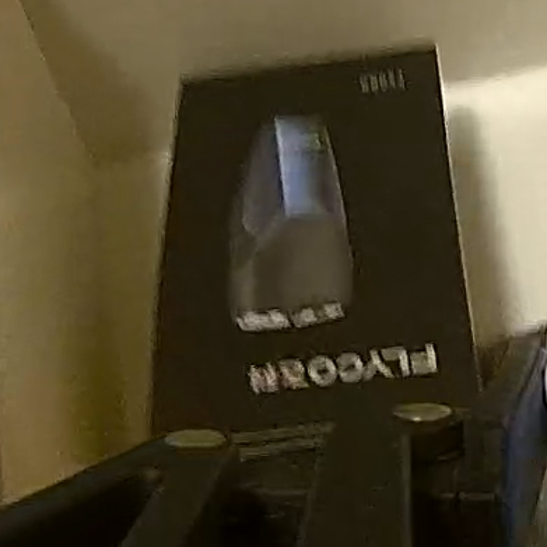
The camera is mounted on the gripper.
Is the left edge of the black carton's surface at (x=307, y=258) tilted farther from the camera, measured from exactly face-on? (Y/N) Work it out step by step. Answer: Normal (right, down, forward): [-0.21, -0.60, -0.78]
Result: Y
